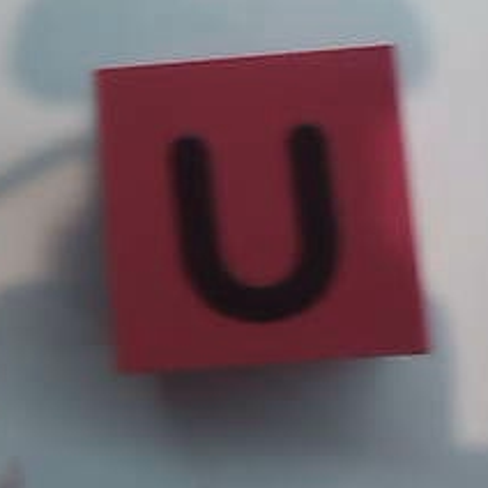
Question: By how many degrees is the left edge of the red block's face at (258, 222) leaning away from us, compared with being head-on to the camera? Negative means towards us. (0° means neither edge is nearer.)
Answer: -1

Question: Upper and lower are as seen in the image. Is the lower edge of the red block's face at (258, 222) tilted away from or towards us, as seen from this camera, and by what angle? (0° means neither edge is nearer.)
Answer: 2° towards

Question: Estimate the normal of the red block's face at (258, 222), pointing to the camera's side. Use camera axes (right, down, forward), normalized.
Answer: x=0.00, y=-0.02, z=-1.00

